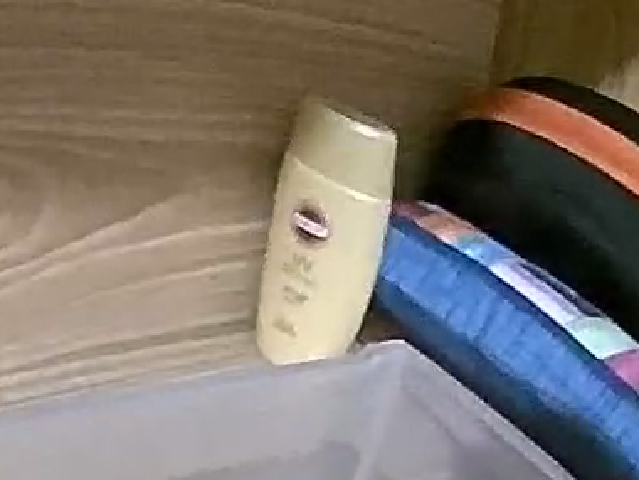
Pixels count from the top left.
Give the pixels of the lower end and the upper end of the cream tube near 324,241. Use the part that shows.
294,372 and 347,109
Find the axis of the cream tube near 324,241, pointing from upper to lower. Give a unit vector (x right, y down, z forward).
x=-0.25, y=0.92, z=0.30
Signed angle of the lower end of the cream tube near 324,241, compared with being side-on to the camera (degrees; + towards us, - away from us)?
-18
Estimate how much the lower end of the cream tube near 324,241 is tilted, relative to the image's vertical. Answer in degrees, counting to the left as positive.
11
